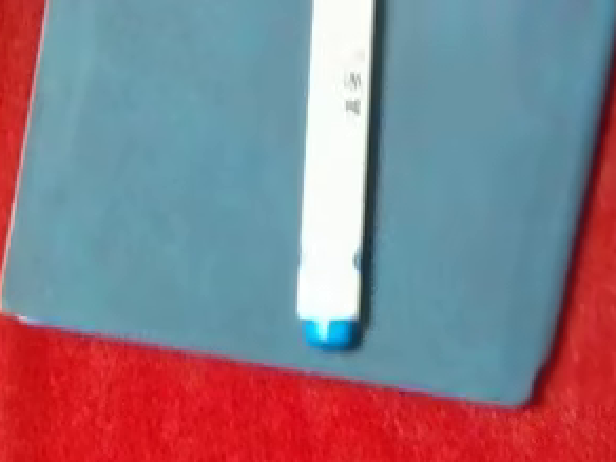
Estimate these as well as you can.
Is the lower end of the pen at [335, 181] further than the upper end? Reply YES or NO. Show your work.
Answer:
Ends: lower [326, 349]; upper [346, 0]
Axis, upper to lower (right, down, forward): x=-0.05, y=0.99, z=-0.14
Result: NO
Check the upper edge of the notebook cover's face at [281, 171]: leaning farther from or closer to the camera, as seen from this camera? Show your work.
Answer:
Normal (right, down, forward): x=0.03, y=-0.14, z=-0.99
Result: Farther
